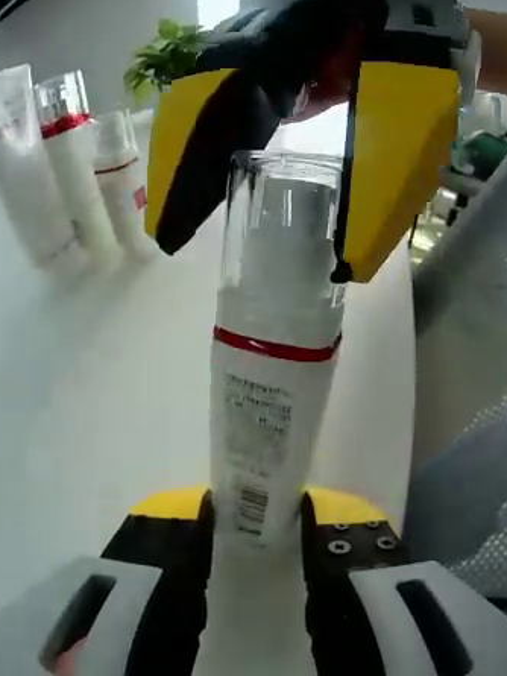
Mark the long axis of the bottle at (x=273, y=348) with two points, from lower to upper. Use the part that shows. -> (x=255, y=544) and (x=286, y=153)
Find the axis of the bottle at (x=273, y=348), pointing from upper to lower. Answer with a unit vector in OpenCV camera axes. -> x=-0.05, y=0.94, z=0.33
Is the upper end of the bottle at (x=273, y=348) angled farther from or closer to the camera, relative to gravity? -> farther from the camera
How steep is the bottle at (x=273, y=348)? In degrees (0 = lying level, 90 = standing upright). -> 60 deg
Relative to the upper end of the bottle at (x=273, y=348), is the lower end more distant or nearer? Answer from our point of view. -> more distant
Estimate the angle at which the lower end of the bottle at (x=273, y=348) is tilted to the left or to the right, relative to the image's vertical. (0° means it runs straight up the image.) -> 5 deg to the left
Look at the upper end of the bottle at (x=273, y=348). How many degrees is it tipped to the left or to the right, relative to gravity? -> 7 deg to the right
